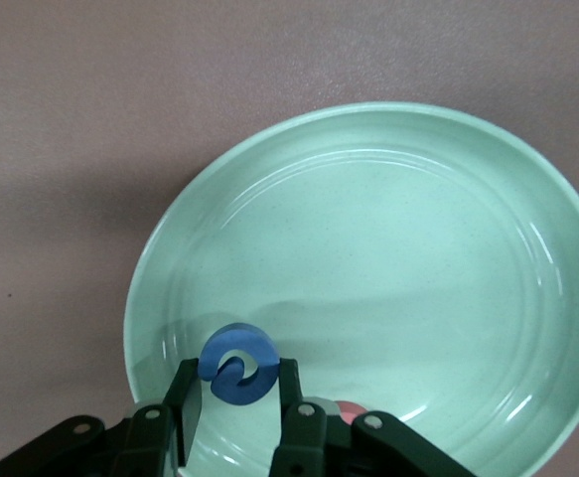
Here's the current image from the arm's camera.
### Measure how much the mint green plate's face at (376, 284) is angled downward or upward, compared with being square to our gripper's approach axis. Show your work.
Normal (right, down, forward): x=0.06, y=0.27, z=-0.96
Fingers: x=-0.08, y=-0.11, z=0.99
Result: 9 degrees down.

